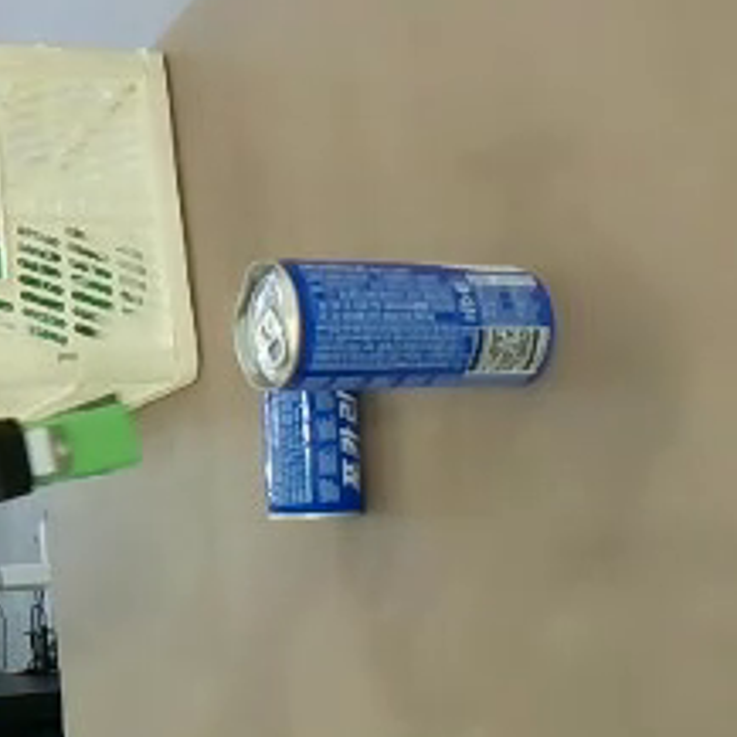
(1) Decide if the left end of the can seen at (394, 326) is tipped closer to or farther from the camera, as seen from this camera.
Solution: closer to the camera
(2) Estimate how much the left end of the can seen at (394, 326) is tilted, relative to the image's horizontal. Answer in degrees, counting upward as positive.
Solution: 2
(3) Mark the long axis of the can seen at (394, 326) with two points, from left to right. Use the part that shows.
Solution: (236, 323) and (551, 332)
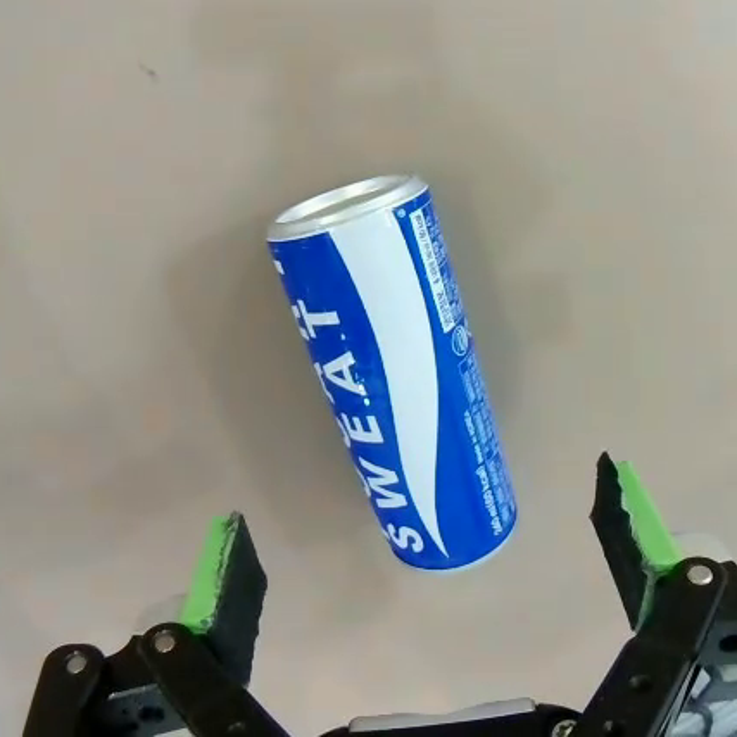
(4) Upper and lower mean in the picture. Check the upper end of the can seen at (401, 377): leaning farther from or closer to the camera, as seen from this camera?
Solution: closer to the camera
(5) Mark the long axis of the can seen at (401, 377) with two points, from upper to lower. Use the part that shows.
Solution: (343, 186) and (460, 567)
